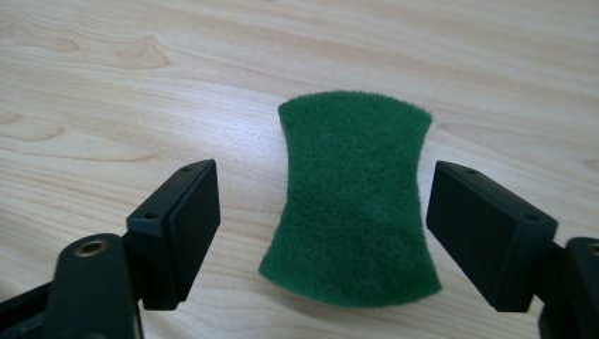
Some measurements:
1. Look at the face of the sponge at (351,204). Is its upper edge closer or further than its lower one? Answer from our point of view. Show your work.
Normal (right, down, forward): [-0.05, -0.30, -0.95]
Result: further
